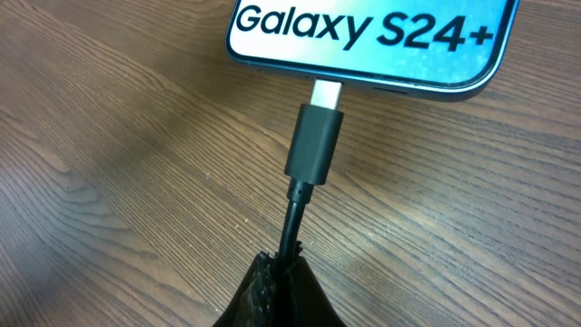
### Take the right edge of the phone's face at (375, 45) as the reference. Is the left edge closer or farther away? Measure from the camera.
Farther away.

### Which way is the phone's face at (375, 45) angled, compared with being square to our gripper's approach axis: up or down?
Up.

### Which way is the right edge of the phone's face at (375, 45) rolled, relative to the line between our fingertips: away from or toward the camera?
Toward.

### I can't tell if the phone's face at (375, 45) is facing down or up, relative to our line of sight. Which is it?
Up.

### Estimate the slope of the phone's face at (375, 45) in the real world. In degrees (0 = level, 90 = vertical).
13°.

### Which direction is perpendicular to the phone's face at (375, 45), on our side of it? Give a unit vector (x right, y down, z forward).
(-0.37, -0.11, -0.92)

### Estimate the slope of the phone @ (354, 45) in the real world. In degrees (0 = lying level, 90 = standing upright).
1°.

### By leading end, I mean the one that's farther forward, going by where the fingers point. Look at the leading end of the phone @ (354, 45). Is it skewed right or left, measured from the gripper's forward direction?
Left.

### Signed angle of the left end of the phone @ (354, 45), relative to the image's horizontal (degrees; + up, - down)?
5

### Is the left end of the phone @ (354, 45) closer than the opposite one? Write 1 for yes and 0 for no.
0

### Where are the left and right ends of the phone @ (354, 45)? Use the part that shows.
(226, 34) and (501, 59)

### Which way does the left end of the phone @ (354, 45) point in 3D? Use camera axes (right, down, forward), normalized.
(-0.89, -0.24, 0.39)

